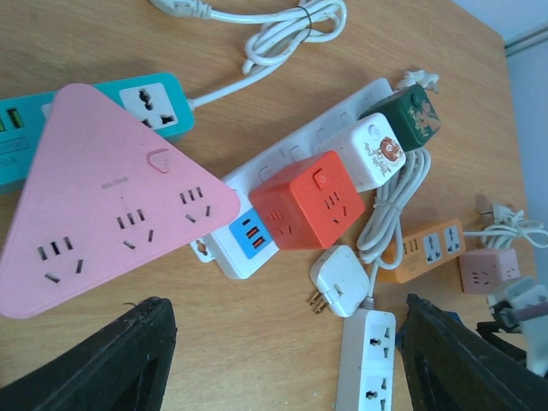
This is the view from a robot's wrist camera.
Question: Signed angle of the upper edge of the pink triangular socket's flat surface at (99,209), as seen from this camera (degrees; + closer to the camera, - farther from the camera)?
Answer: -7

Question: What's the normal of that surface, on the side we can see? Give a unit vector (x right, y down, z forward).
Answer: [0.56, -0.12, -0.82]

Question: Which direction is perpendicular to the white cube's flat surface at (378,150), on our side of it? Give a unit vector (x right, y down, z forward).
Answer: [0.52, -0.14, -0.84]

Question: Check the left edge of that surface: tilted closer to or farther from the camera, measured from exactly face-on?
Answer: closer

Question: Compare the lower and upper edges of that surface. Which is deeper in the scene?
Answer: upper

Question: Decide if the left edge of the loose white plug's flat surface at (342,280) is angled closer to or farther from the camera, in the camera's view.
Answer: closer

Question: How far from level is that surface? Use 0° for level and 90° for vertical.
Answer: 2°

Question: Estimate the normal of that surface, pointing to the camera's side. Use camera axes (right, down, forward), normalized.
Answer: [0.52, -0.13, -0.84]

